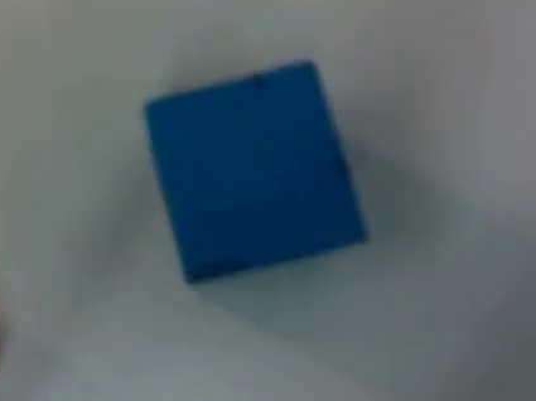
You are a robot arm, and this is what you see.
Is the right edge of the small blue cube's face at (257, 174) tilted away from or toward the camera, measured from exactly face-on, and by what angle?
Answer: 7 degrees away
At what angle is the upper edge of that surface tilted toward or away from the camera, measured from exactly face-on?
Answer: 13 degrees away
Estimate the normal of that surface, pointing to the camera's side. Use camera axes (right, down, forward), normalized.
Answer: (0.13, -0.19, -0.97)
